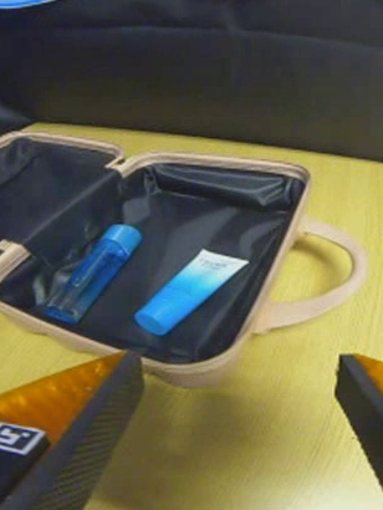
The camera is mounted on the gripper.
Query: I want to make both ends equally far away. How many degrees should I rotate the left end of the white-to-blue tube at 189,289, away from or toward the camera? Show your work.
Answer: Ends: left 143,328; right 235,249
Axis, right to left (right, down, forward): (-0.61, 0.54, -0.58)
Result: turn it away from the camera by 32°
